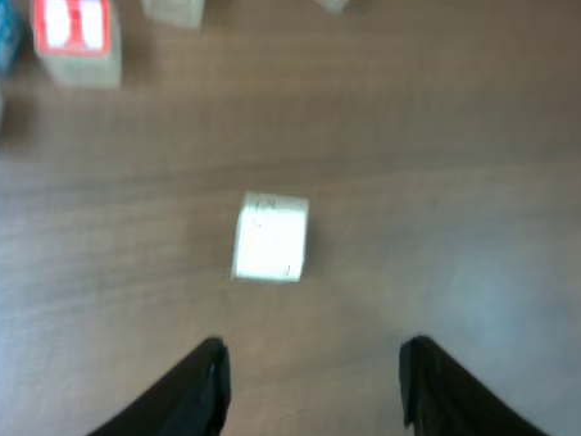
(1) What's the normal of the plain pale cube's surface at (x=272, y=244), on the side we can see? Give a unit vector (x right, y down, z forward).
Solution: [0.25, -0.11, -0.96]
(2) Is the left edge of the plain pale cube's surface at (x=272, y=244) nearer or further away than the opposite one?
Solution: Nearer.
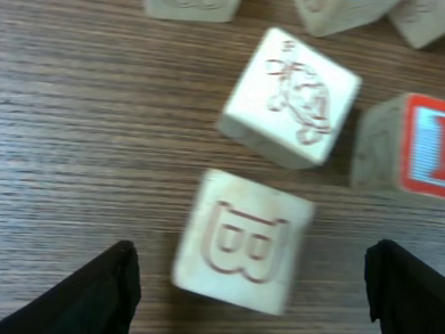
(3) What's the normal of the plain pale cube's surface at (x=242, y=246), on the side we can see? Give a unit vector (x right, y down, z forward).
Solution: [0.11, -0.08, -0.99]
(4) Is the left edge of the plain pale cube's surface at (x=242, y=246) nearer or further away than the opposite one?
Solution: Nearer.
